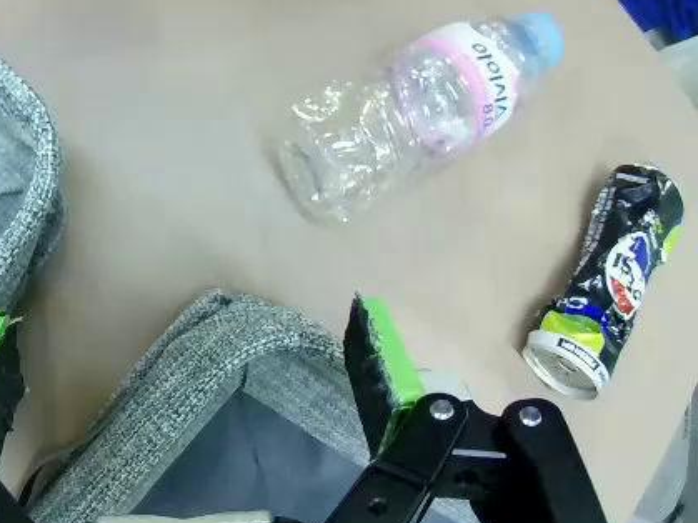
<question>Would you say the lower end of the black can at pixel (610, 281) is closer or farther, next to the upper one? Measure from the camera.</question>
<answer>Closer</answer>
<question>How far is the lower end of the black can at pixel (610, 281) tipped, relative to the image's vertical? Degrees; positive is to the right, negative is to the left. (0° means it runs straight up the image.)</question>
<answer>-24</answer>
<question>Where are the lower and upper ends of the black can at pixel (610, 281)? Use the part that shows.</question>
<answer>(556, 390) and (653, 167)</answer>
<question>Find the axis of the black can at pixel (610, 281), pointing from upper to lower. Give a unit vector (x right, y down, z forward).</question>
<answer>[-0.56, 0.79, -0.27]</answer>
